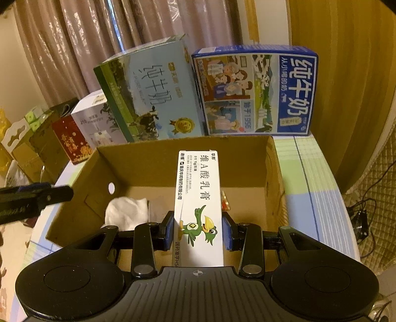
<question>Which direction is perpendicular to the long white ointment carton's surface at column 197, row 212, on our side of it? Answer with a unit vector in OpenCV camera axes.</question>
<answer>x=0.01, y=-0.62, z=-0.79</answer>
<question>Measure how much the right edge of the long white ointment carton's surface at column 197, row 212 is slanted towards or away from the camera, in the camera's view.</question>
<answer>0 degrees</answer>
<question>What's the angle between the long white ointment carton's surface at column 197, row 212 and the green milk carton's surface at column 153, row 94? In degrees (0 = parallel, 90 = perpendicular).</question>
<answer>84 degrees</answer>
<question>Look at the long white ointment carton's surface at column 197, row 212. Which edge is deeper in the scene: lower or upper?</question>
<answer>the upper edge</answer>
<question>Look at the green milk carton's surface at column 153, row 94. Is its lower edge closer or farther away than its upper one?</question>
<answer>farther away</answer>
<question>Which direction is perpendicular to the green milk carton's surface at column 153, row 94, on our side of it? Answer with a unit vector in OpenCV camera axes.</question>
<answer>x=-0.03, y=0.71, z=-0.70</answer>
